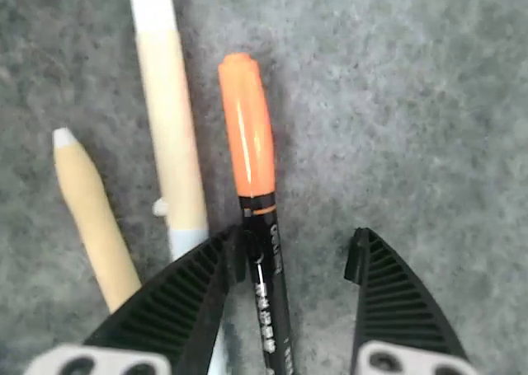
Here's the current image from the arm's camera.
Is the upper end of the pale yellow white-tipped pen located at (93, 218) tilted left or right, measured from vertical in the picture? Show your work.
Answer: Ends: upper (59, 128); lower (126, 306)
Result: Left.
